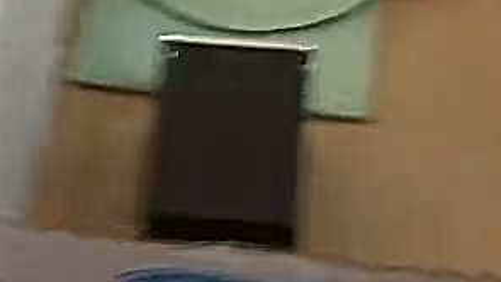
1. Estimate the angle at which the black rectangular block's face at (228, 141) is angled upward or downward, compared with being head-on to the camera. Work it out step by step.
Normal (right, down, forward): (-0.03, -0.53, -0.85)
Result: 32° up.
